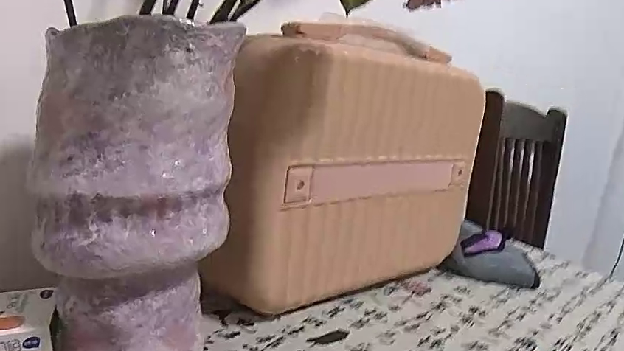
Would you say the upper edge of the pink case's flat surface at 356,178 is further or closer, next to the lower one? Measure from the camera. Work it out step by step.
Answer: Normal (right, down, forward): [0.68, 0.20, -0.70]
Result: Closer
